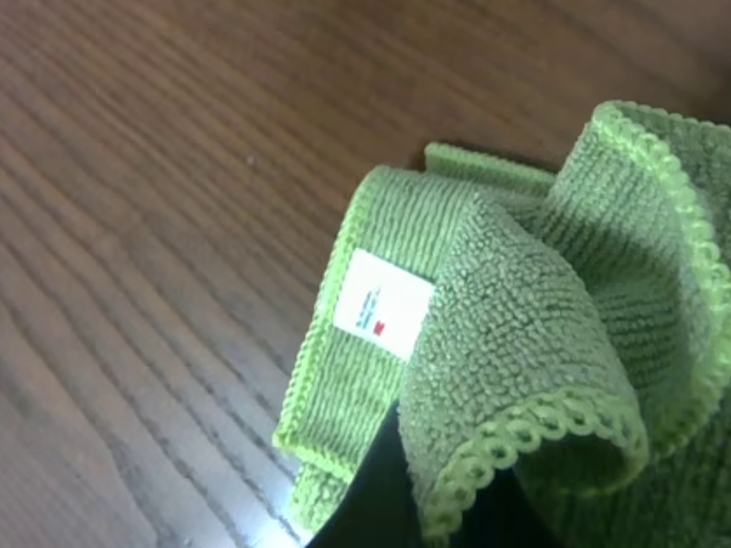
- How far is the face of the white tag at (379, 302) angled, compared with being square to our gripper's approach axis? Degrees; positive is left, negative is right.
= 23
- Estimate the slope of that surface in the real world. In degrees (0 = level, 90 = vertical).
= 9°
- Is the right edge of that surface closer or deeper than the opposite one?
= closer
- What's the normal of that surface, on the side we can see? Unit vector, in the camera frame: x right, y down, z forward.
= [-0.46, 0.07, -0.89]
